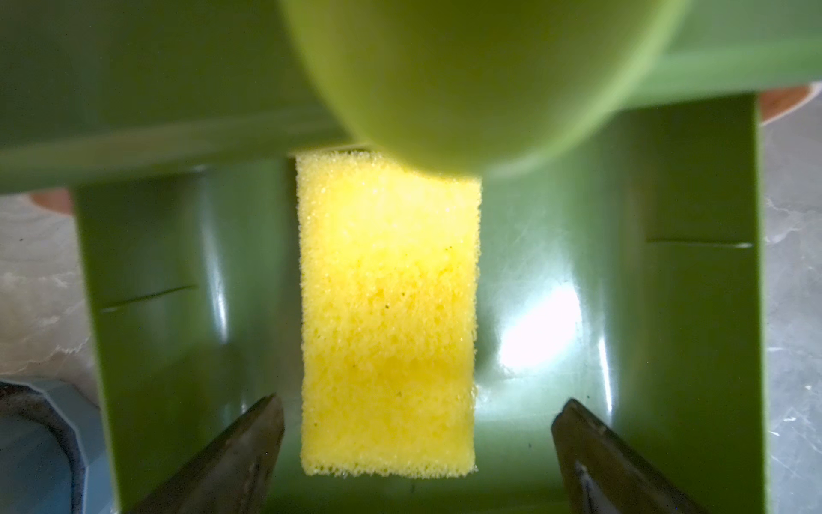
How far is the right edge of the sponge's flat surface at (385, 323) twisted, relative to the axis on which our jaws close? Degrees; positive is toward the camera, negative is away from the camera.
2
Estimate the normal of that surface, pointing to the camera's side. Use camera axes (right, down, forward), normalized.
x=-0.05, y=0.01, z=-1.00
